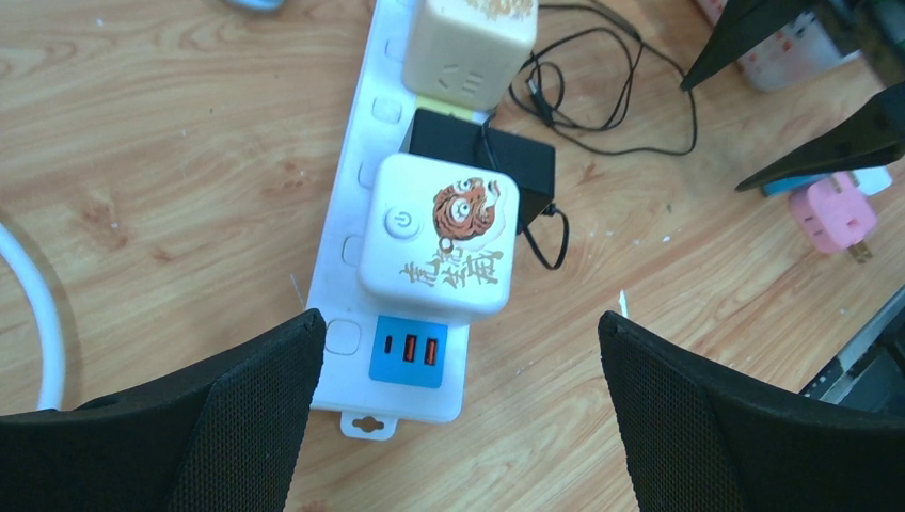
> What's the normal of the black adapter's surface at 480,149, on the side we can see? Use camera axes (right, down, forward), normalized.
[0.29, -0.33, -0.90]
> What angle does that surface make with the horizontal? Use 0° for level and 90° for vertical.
1 degree
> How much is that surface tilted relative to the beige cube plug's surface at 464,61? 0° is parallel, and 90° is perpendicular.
89 degrees
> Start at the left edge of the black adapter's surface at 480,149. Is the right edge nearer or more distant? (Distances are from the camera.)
more distant
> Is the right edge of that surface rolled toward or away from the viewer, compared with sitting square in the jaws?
away
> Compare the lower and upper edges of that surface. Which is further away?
the upper edge
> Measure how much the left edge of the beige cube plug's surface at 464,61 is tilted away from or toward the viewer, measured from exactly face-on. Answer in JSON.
{"direction": "away", "degrees": 5}
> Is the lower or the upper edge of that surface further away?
the lower edge
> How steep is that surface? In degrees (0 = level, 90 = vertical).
88 degrees
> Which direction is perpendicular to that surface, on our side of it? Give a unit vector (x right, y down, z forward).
[-0.08, 0.92, -0.39]
